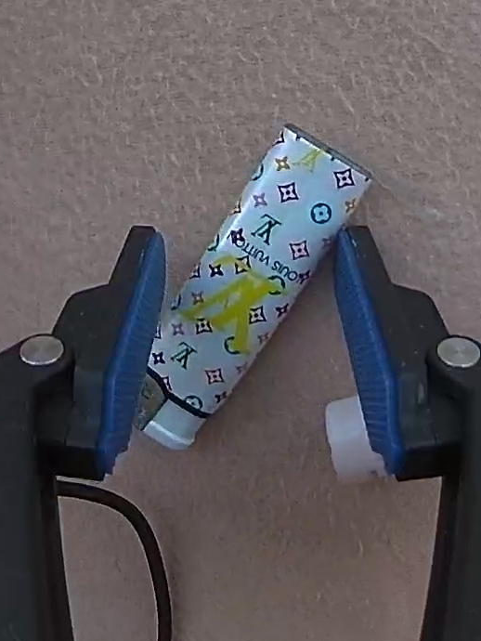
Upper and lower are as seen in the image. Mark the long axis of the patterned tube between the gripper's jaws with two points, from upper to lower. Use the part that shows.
x=327, y=146 and x=152, y=438

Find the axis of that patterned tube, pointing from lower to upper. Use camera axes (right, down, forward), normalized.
x=0.49, y=-0.83, z=-0.28

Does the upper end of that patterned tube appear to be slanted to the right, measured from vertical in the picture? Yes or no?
yes

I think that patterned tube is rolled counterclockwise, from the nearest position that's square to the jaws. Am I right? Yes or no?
no

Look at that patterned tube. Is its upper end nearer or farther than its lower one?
nearer

